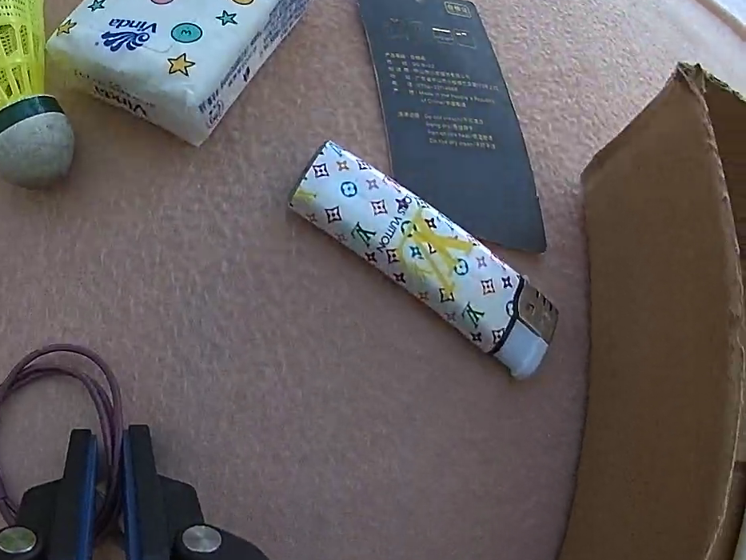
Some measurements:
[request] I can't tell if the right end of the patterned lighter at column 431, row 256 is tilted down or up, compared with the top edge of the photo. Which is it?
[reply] down
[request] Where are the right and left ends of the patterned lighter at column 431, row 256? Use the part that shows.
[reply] column 546, row 354 and column 306, row 170
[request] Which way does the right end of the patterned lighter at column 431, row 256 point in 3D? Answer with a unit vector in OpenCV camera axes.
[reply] x=0.82, y=0.57, z=0.05
